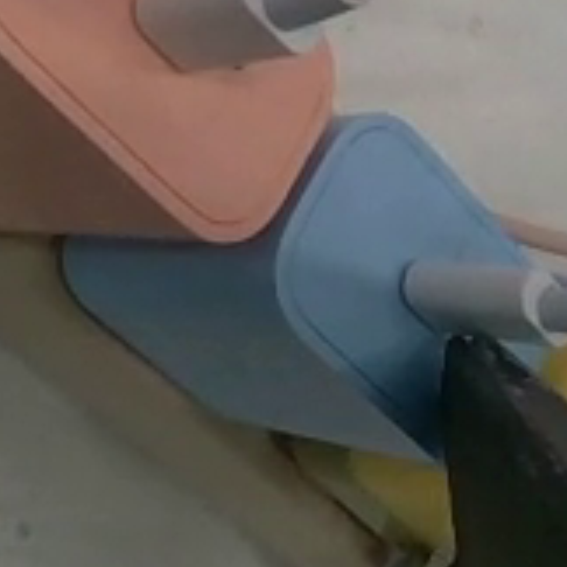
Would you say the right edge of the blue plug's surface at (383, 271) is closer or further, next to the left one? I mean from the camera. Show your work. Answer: Normal (right, down, forward): (0.55, 0.13, -0.82)
Result: further
